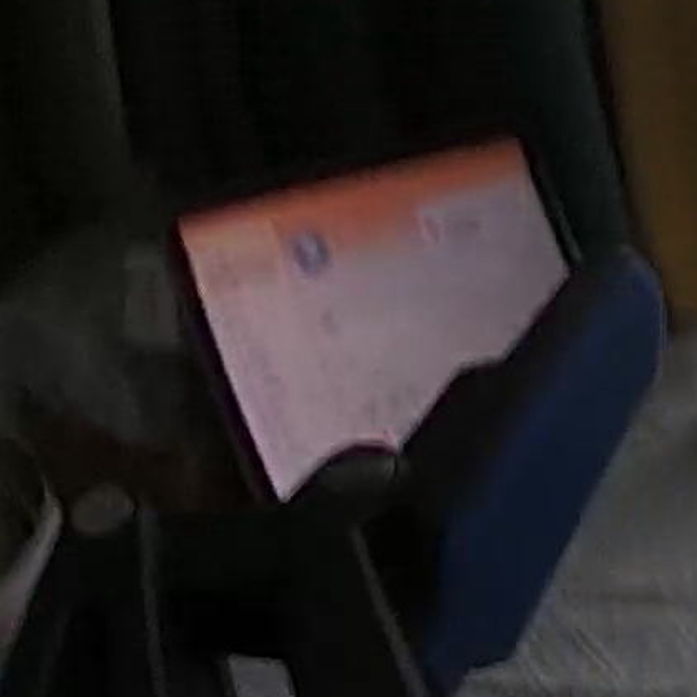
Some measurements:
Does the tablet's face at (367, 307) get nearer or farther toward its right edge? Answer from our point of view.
farther

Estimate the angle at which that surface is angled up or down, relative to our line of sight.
up by 9°

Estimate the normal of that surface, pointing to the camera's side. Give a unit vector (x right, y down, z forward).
x=0.26, y=-0.11, z=-0.96

